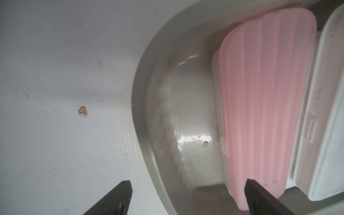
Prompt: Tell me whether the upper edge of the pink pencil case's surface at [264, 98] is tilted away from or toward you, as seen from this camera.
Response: toward me

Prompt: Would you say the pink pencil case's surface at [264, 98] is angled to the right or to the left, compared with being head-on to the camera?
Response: to the right

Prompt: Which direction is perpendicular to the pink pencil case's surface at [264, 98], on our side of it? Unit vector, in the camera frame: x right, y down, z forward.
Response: (0.12, 0.35, -0.93)

